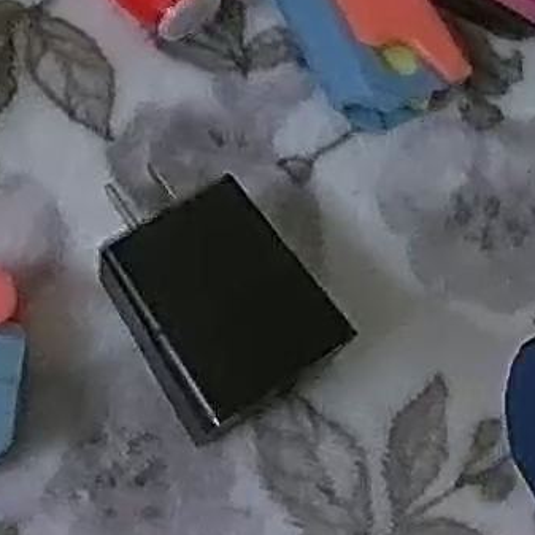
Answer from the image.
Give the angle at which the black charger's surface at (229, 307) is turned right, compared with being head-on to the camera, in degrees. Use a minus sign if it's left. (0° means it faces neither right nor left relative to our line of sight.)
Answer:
9
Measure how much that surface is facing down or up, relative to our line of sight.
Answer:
Up by 15°
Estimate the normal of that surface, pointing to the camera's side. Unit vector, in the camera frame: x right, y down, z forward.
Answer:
(0.18, -0.30, -0.94)
